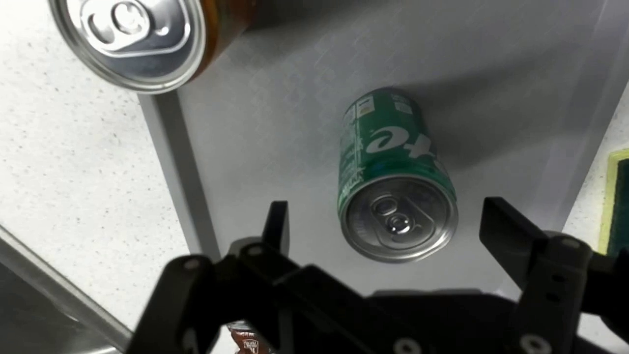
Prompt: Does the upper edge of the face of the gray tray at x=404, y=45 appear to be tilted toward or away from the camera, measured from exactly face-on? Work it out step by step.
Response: Normal (right, down, forward): (-0.05, 0.56, -0.83)
Result: Toward

